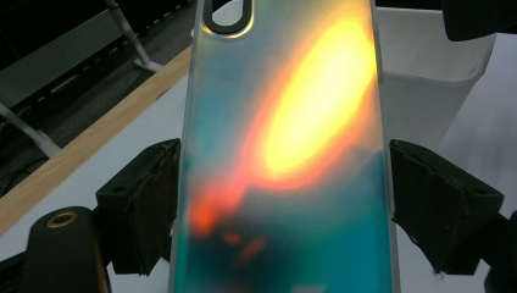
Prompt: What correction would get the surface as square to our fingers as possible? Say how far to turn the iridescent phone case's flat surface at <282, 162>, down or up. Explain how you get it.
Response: Normal (right, down, forward): [0.00, -0.23, -0.97]
Fingers: [0.00, -0.30, 0.95]
Result: Turn it 30° down.

